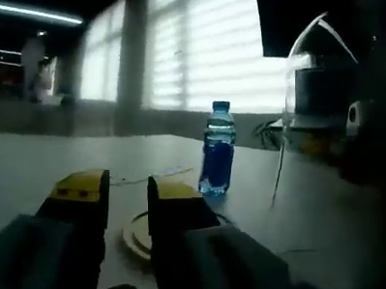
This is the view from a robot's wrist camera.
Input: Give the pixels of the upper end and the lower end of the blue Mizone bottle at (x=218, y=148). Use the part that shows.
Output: (x=221, y=101) and (x=211, y=195)
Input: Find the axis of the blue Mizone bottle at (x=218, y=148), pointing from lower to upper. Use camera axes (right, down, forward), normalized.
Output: [0.08, -0.99, -0.13]
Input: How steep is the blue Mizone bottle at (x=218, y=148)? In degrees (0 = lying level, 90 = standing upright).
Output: 87°
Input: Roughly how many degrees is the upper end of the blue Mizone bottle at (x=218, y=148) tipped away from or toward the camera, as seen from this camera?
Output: toward by 9°
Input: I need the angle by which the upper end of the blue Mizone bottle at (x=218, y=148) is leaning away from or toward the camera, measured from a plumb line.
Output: away by 3°
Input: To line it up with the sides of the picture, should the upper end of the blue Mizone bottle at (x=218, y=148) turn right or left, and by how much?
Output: turn it left by 6°
